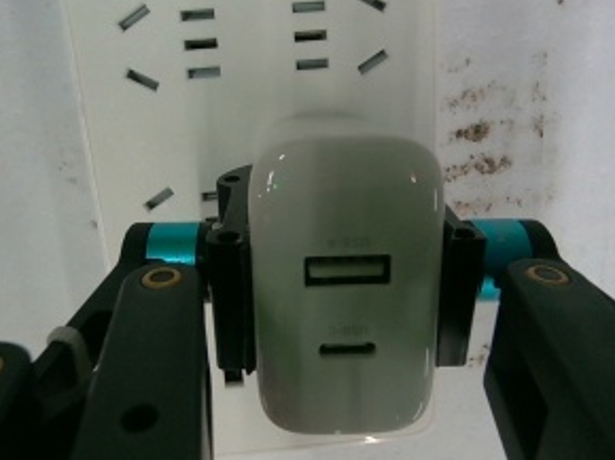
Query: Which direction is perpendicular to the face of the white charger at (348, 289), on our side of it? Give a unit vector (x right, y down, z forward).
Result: [0.05, 0.27, -0.96]
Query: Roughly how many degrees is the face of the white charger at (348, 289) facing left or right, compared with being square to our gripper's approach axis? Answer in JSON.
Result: {"direction": "left", "degrees": 1}
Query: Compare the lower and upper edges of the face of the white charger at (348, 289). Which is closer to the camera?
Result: upper
